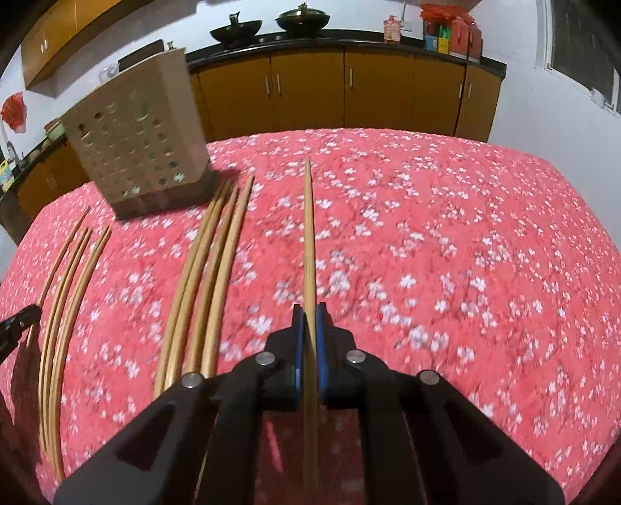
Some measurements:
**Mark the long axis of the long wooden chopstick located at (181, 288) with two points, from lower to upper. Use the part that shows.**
(156, 400) and (222, 181)

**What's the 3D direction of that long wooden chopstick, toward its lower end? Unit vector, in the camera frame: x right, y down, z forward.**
x=0.00, y=0.78, z=-0.63

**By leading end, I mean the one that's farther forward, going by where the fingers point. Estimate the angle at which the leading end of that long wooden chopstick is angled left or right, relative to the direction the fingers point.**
0 deg

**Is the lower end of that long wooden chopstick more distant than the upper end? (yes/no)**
no

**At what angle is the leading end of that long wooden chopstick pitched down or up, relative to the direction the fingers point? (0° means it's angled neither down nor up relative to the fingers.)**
up by 37 deg

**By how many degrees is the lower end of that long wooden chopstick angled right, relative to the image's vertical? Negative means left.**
-17

